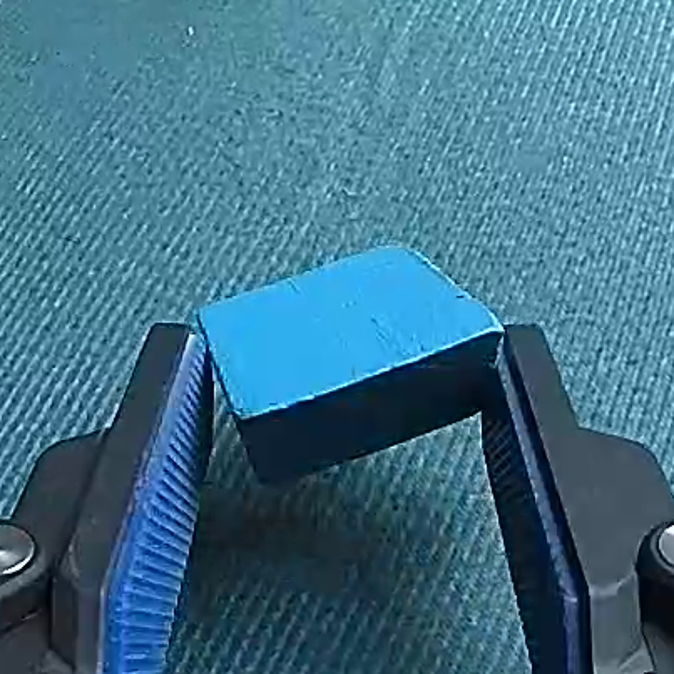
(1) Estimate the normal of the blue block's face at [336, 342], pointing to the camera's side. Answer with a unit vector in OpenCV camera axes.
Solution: [-0.19, -0.78, -0.59]
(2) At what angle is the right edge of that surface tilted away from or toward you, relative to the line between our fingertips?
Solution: toward me by 11°
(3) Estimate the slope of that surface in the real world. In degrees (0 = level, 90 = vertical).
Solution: 24°
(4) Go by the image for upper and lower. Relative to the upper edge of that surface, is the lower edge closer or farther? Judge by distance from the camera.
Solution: closer
